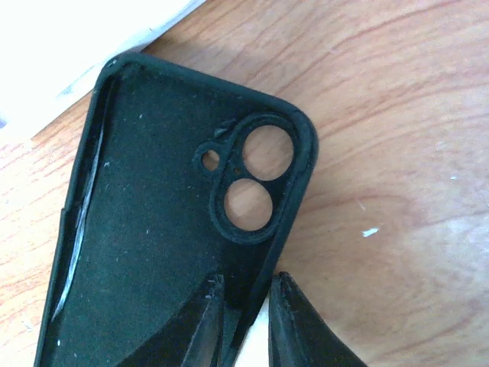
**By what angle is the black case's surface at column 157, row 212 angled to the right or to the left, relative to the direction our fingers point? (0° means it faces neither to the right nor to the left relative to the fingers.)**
To the left by 17°.

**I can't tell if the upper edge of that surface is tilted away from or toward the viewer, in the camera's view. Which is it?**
Toward the viewer.

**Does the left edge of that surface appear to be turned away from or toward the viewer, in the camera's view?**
Away from the viewer.

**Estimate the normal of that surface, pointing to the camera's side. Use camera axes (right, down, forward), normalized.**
(-0.29, 0.09, -0.95)

